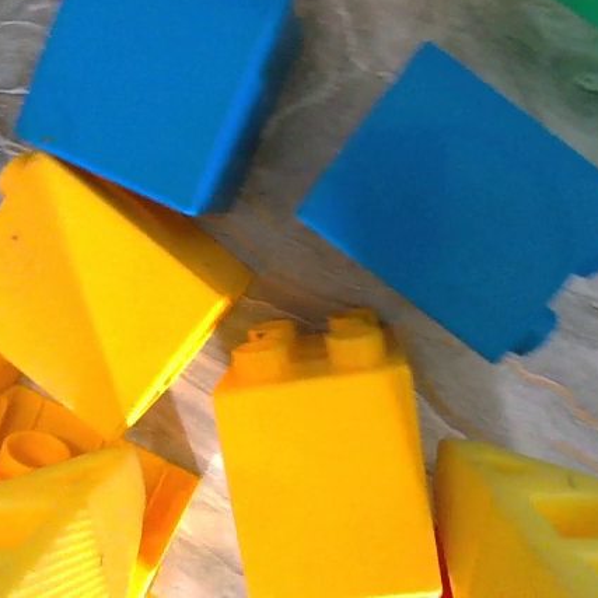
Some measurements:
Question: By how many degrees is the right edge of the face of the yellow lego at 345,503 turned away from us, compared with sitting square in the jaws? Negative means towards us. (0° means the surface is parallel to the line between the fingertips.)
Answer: -3

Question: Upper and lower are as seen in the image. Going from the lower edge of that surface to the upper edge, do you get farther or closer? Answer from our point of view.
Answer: closer

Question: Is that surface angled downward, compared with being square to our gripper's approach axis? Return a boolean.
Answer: false

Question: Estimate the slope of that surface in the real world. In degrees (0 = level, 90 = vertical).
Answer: 3 deg

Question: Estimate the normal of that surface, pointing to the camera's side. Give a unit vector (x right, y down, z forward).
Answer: x=-0.03, y=0.15, z=-0.99

